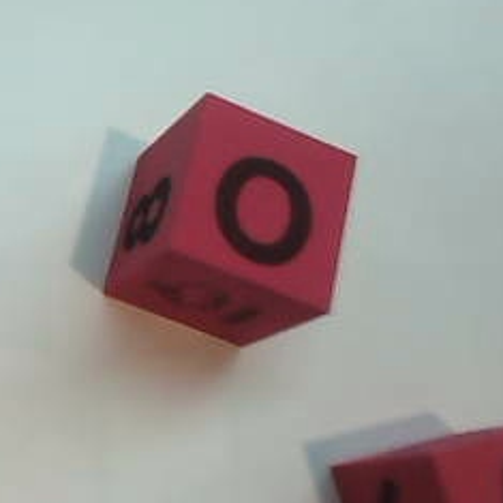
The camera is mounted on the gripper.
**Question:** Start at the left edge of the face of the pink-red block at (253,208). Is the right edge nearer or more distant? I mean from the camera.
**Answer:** More distant

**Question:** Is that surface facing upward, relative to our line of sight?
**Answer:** Yes

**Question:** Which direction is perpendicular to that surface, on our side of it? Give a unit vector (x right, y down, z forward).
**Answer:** x=0.46, y=-0.28, z=-0.85

